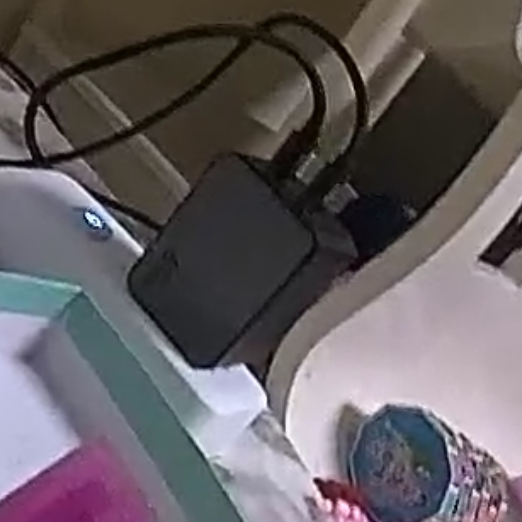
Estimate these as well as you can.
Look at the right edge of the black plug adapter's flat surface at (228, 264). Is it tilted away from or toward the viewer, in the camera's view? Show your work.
Normal (right, down, forward): (-0.39, 0.04, -0.92)
Result: Toward.

